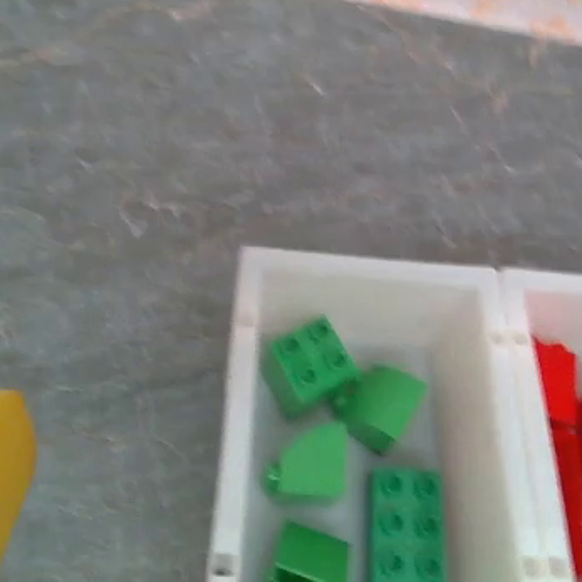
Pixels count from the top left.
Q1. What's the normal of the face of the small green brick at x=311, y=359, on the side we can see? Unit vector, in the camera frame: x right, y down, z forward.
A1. x=0.13, y=-0.40, z=-0.90

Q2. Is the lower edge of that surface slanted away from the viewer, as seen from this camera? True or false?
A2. false

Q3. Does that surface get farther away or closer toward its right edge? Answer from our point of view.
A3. farther away

